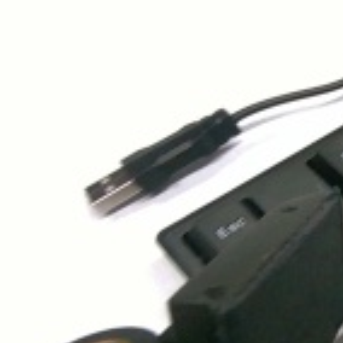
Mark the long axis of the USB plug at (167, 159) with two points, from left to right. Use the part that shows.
(93, 206) and (233, 117)
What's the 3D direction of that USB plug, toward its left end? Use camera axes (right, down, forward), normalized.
x=-0.79, y=0.61, z=-0.06
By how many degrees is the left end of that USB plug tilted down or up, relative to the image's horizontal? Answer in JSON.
{"direction": "down", "degrees": 32}
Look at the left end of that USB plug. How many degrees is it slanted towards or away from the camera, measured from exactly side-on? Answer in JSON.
{"direction": "towards", "degrees": 4}
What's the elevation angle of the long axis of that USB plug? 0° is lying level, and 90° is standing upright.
7°
